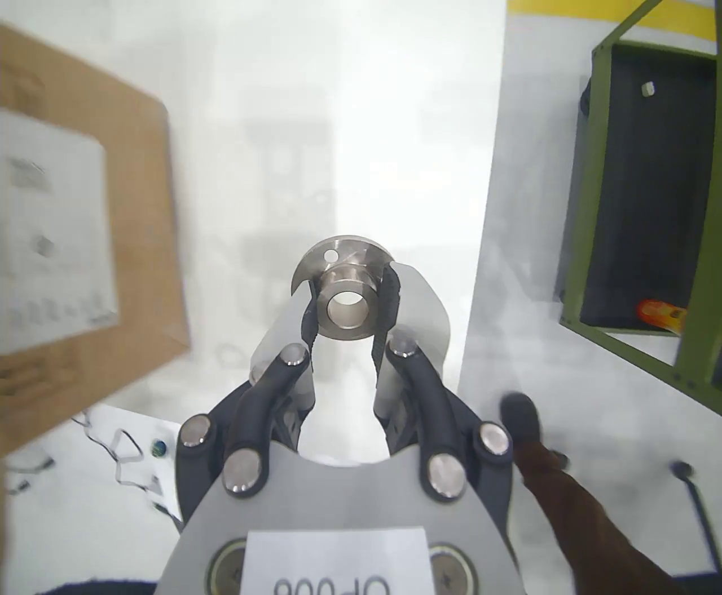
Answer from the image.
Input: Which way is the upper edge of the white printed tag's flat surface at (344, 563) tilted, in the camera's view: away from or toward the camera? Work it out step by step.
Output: Normal (right, down, forward): [0.02, -0.81, -0.59]
Result: away
